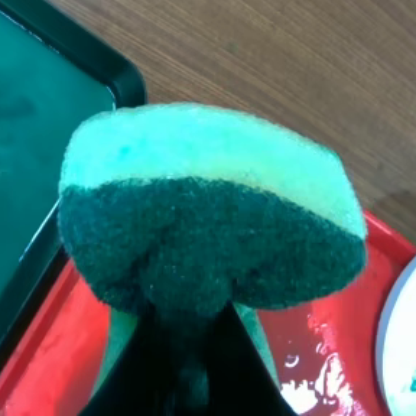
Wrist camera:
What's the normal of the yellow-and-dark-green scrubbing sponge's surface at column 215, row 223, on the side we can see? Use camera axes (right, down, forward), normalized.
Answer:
(0.07, 0.67, -0.74)
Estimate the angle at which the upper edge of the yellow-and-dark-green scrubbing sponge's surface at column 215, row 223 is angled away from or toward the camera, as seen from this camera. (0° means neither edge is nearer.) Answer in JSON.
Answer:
{"direction": "toward", "degrees": 44}
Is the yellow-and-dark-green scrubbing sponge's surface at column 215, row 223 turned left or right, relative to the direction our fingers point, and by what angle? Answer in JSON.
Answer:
{"direction": "right", "degrees": 3}
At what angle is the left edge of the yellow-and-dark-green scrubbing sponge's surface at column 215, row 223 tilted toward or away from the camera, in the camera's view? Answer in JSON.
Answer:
{"direction": "toward", "degrees": 6}
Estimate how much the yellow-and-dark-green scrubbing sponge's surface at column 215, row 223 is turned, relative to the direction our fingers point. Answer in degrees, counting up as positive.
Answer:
-10
